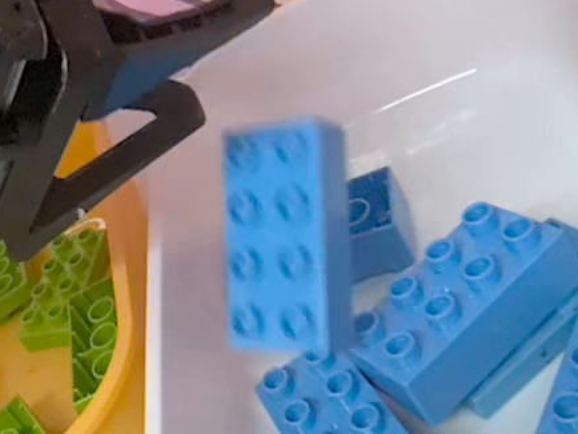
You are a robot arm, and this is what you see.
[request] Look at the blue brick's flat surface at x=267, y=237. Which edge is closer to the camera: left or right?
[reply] right
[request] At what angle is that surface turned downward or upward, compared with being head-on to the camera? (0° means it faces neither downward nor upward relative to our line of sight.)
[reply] down by 10 deg
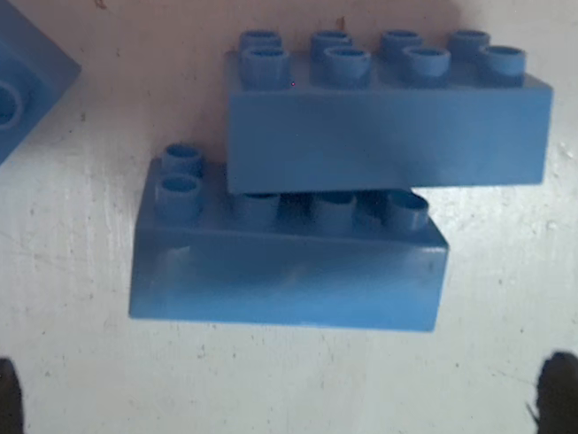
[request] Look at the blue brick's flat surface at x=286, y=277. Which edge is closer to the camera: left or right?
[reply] left
